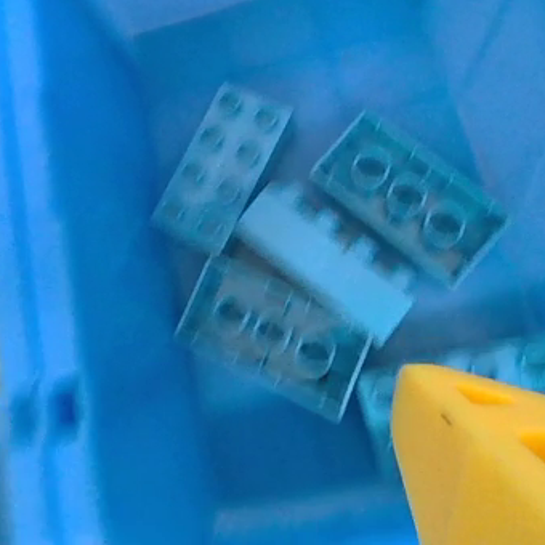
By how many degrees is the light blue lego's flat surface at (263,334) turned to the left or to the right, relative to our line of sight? 7° to the left.
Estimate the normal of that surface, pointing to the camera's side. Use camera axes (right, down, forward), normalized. [-0.11, 0.03, -0.99]
